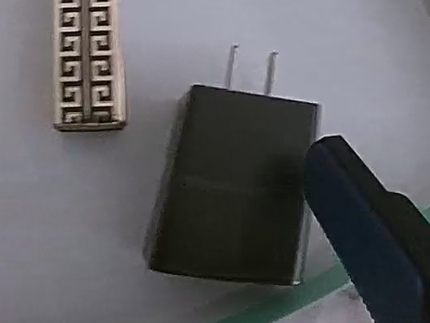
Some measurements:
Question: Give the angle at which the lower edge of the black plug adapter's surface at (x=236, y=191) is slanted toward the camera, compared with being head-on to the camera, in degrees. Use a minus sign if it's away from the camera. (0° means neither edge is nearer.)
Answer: 0

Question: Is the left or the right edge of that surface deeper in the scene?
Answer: Right

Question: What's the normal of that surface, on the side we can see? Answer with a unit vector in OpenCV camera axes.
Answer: x=0.18, y=-0.07, z=-0.98

